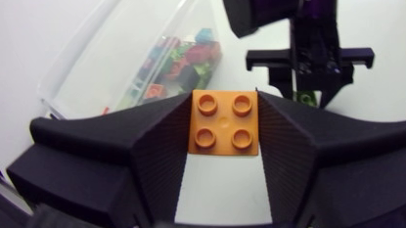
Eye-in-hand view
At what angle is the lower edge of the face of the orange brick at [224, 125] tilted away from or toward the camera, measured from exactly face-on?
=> 4° toward the camera
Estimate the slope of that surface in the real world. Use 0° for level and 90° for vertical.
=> 22°
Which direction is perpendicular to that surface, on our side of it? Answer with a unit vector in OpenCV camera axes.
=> (-0.11, -0.12, -0.99)
